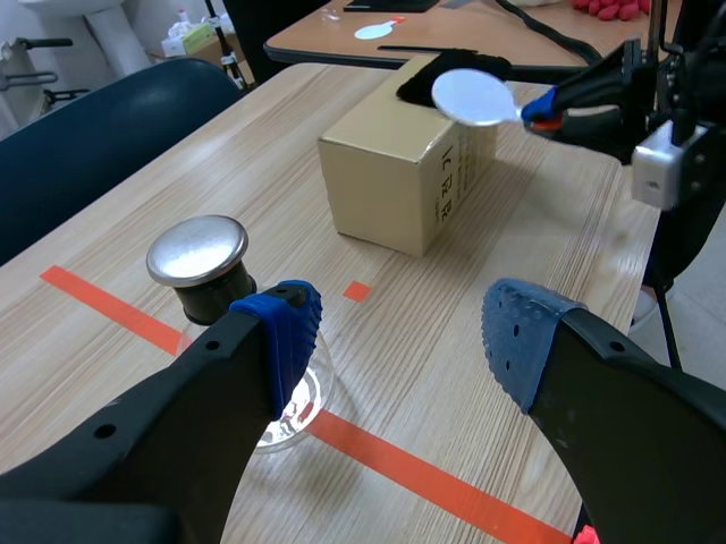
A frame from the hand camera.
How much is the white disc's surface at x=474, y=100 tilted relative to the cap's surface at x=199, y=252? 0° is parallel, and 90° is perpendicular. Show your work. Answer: Normal (right, down, forward): [0.08, -0.48, -0.88]
Other normal: [-0.11, -0.69, -0.72]
Result: 19°
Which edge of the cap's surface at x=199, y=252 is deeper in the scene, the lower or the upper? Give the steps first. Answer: Normal (right, down, forward): [-0.11, -0.69, -0.72]
Result: the upper edge
